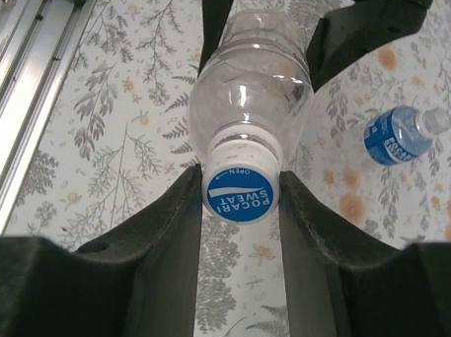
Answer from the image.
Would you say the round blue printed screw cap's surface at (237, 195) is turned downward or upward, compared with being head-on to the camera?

down

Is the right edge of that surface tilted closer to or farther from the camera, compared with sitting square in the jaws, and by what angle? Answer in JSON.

{"direction": "closer", "degrees": 3}

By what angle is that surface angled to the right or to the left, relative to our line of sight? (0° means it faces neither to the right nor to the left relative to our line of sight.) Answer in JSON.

{"direction": "left", "degrees": 5}

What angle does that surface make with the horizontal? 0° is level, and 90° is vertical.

49 degrees

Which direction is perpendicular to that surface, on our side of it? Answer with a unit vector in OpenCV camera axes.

[-0.10, 0.48, -0.87]

